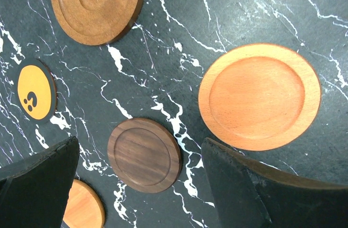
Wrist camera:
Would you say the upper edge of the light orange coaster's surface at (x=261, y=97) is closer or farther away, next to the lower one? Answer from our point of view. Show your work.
Normal (right, down, forward): x=-0.28, y=0.22, z=-0.93
Result: Closer
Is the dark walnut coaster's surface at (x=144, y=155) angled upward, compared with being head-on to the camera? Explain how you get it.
Normal (right, down, forward): x=-0.28, y=0.23, z=-0.93
Result: Nope
